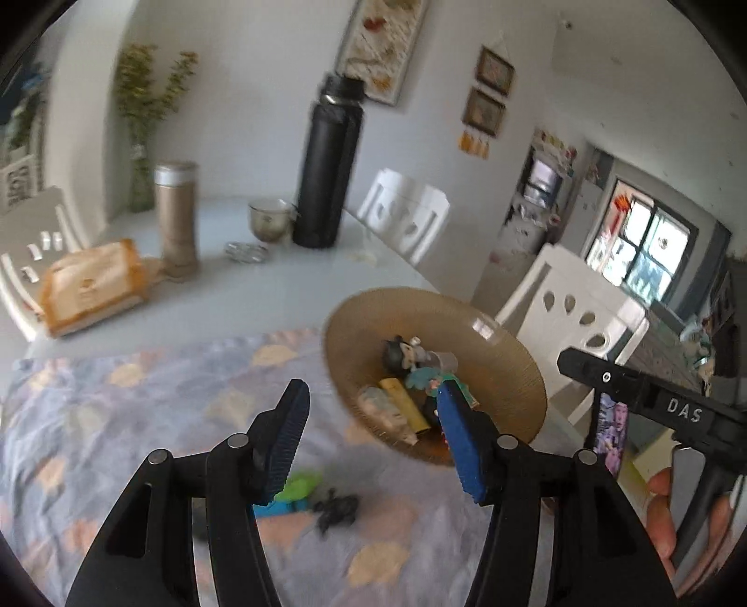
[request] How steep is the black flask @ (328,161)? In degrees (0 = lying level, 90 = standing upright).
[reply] 89 deg
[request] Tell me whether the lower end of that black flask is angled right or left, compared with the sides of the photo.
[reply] Left
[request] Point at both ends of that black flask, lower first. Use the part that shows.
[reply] (313,248) and (347,76)
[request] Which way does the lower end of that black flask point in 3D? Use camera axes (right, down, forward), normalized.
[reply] x=-0.22, y=0.83, z=0.51
